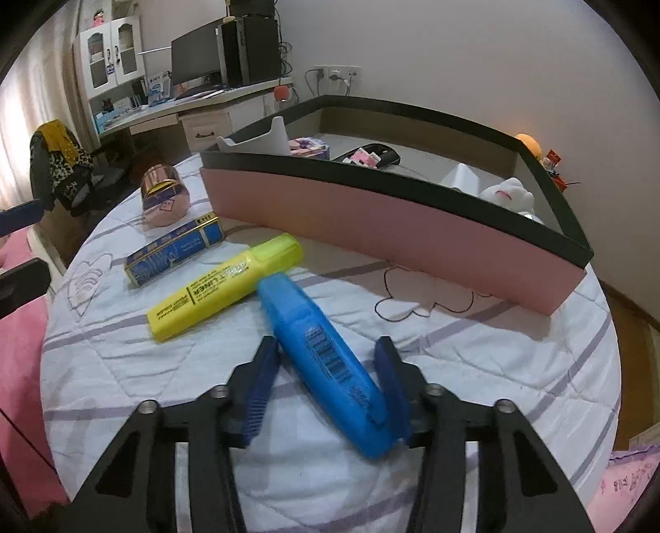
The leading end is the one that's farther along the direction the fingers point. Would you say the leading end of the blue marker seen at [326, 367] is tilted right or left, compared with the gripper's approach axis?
left
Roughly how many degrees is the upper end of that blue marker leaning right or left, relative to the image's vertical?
34° left
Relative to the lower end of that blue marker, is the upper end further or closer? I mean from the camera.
further
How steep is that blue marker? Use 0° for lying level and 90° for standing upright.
6°
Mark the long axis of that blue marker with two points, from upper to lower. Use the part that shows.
[268, 275] and [388, 453]
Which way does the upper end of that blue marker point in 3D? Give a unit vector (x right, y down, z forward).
(-0.54, -0.67, 0.50)
